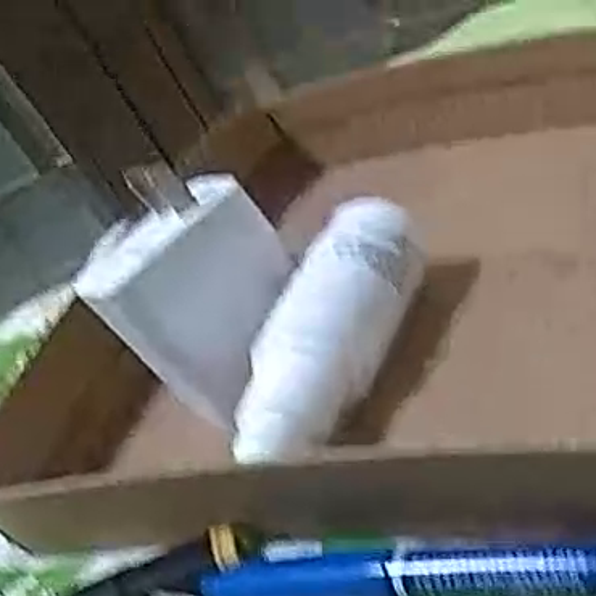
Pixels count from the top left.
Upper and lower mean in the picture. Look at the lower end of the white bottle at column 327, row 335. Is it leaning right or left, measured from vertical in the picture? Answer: left
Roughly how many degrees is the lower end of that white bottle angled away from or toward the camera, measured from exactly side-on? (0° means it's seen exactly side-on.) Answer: toward by 35°
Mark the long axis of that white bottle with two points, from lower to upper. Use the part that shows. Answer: column 263, row 470 and column 396, row 204
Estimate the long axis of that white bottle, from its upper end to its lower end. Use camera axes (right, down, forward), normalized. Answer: x=-0.34, y=0.74, z=-0.58
